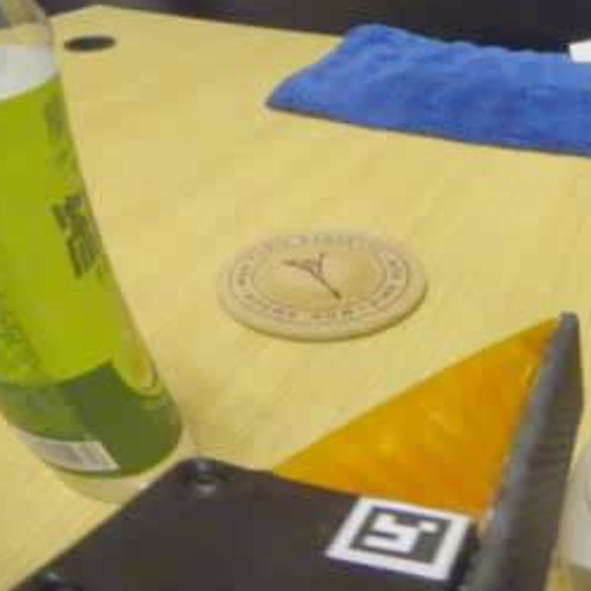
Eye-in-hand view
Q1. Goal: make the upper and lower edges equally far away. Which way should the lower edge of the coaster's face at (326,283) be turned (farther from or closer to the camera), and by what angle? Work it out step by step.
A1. Normal (right, down, forward): x=-0.14, y=-0.82, z=-0.56
Result: Turn it farther from the camera by 56 degrees

